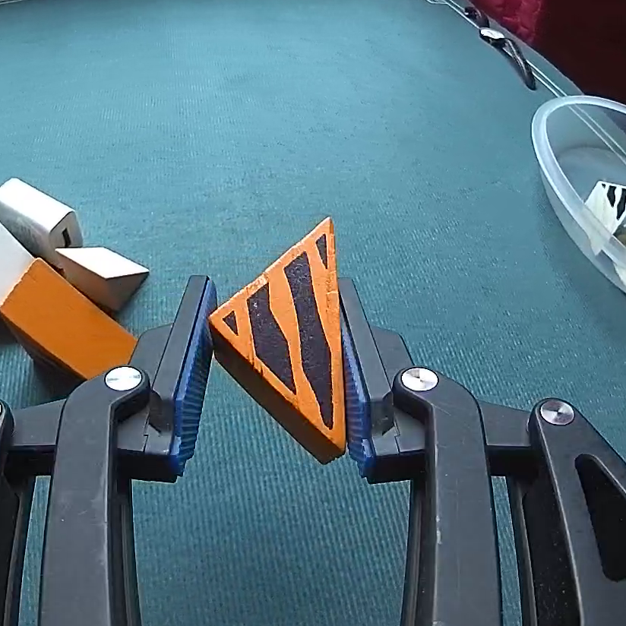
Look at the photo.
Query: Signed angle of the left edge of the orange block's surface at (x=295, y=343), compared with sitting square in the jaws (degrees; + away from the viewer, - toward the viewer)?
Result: -6
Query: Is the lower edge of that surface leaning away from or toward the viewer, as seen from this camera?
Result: toward
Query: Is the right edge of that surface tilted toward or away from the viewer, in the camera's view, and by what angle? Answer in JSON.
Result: {"direction": "away", "degrees": 10}
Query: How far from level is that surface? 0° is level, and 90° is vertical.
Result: 11°
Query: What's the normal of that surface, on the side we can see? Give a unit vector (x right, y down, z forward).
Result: x=0.19, y=-0.35, z=-0.92
